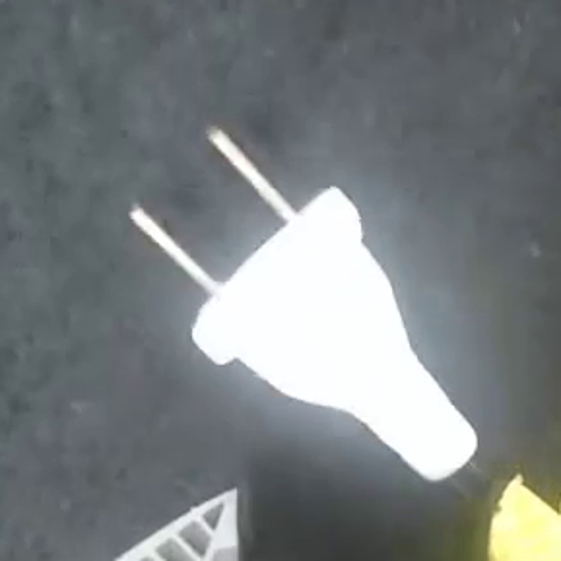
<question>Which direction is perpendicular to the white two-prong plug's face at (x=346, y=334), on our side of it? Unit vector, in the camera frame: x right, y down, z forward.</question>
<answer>[-0.02, 0.23, -0.97]</answer>
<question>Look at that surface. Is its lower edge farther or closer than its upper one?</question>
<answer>farther</answer>
